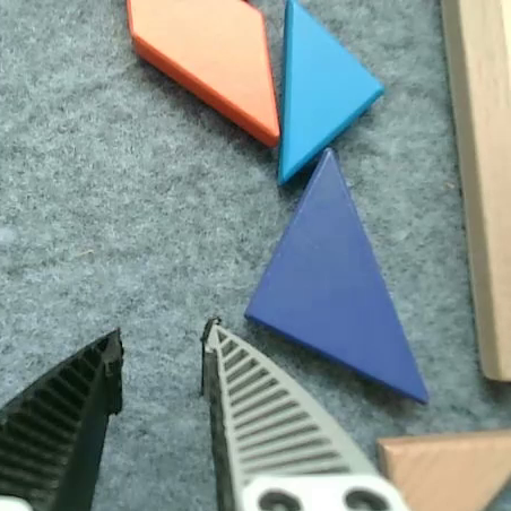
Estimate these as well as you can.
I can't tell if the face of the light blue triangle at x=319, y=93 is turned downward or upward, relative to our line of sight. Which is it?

upward

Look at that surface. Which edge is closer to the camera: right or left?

the left edge

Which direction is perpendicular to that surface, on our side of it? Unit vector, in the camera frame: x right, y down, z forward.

(0.08, -0.10, -0.99)

